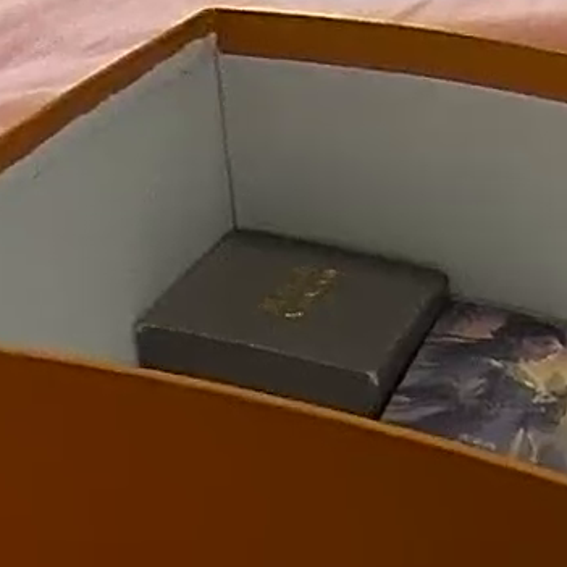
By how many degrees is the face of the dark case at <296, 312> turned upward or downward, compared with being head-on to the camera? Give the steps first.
Normal (right, down, forward): [-0.02, -0.86, -0.50]
Result: up by 58°
